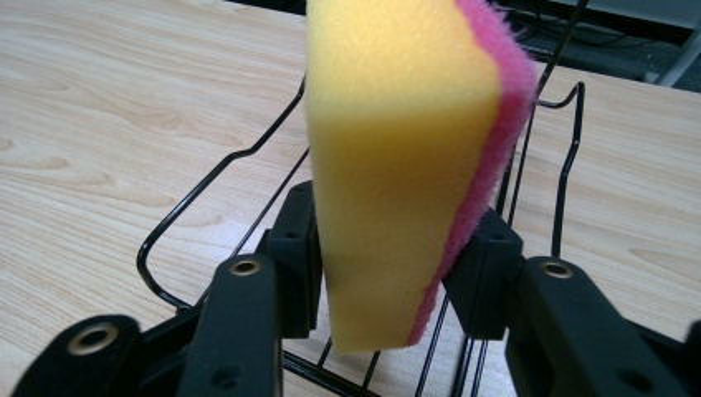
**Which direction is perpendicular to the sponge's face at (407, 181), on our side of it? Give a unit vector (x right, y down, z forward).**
x=-0.06, y=0.79, z=-0.61

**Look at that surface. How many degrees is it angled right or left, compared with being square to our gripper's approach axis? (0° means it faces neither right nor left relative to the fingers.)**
4 degrees left

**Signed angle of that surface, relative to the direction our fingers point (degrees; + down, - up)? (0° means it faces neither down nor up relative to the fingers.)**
35

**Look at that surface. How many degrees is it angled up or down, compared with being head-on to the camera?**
50 degrees down

